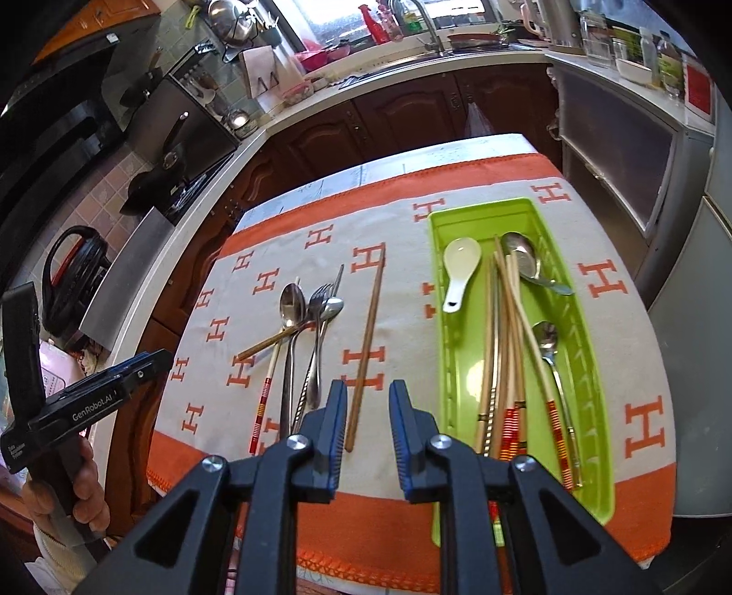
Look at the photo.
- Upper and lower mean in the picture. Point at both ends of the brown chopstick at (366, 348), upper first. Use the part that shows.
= (384, 244) and (347, 451)
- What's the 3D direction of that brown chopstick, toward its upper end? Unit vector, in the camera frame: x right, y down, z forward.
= [0.16, -0.82, 0.56]
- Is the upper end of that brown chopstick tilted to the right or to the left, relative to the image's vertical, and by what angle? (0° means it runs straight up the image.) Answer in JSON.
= {"direction": "right", "degrees": 10}
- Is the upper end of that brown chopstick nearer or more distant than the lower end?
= more distant
